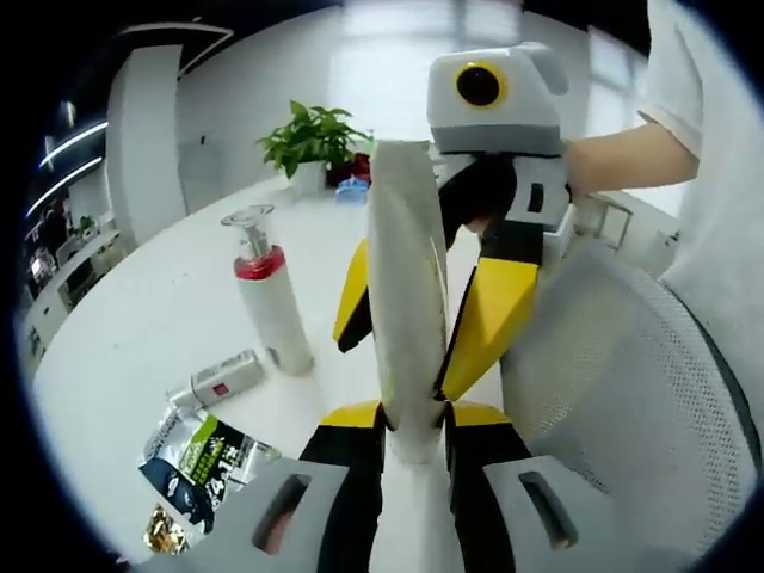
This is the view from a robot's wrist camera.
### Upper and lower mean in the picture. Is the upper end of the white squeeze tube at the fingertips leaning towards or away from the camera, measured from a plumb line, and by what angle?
15° away.

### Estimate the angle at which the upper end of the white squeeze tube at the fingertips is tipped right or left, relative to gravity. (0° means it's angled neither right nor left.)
6° left.

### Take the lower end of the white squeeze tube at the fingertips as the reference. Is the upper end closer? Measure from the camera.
Yep.

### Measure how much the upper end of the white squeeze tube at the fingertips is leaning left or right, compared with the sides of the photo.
3° left.

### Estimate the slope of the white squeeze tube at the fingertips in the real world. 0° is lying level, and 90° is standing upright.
74°.

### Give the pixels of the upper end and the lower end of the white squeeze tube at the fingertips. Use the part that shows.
(399, 140) and (415, 463)

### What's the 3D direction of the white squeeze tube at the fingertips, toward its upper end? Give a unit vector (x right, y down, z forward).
[-0.08, -0.94, -0.32]

